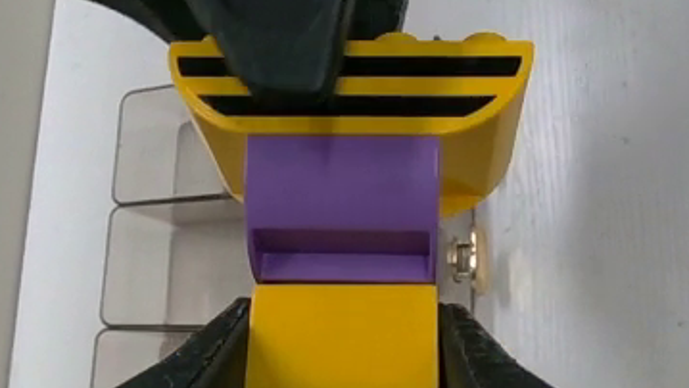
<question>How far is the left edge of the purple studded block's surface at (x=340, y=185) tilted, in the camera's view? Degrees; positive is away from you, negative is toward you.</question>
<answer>7</answer>
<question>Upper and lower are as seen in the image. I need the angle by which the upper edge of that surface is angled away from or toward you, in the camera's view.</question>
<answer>5 deg away</answer>
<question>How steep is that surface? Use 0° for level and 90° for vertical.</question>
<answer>22 deg</answer>
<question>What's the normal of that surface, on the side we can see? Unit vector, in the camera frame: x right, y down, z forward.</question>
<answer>x=-0.12, y=-0.08, z=-0.99</answer>
